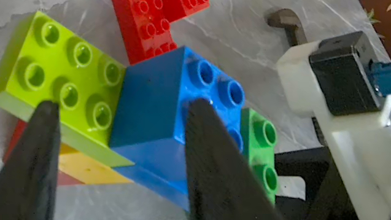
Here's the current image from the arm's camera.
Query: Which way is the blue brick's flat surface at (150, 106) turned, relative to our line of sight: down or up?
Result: up
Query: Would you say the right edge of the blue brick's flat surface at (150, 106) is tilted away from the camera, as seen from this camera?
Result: no
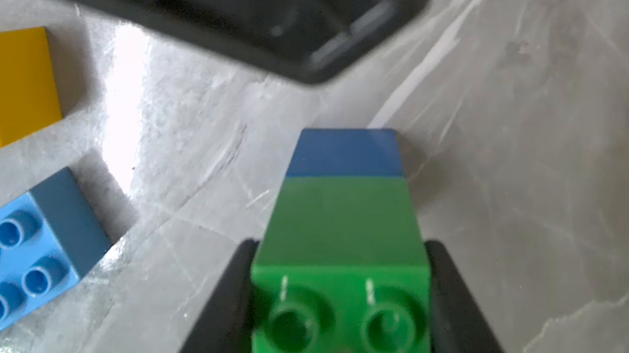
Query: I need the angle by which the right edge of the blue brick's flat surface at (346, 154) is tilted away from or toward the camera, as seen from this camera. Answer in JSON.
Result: {"direction": "toward", "degrees": 1}
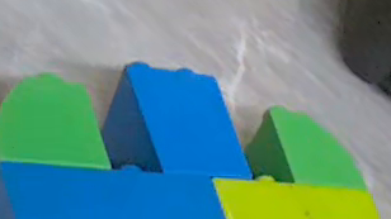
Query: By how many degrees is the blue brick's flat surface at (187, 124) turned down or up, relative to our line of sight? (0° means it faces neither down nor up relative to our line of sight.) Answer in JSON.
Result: {"direction": "up", "degrees": 44}
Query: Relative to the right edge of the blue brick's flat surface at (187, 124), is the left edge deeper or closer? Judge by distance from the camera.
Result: closer
